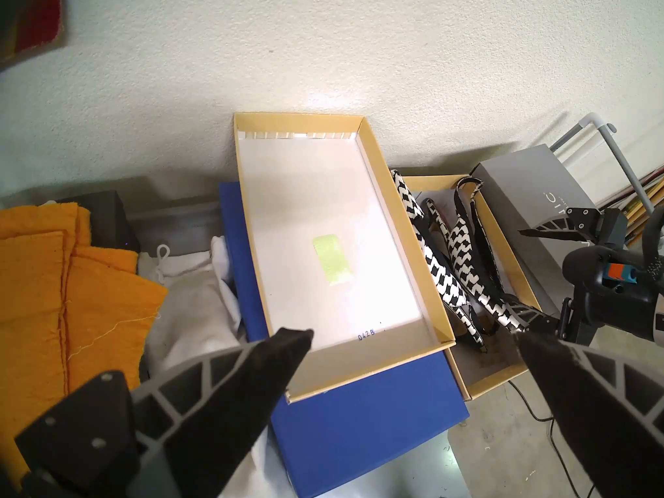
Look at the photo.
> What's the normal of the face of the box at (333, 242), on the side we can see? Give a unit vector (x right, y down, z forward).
(0.15, -0.45, -0.88)
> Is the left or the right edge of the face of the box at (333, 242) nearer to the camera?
Left.
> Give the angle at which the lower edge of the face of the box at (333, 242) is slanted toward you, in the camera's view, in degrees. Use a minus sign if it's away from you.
28
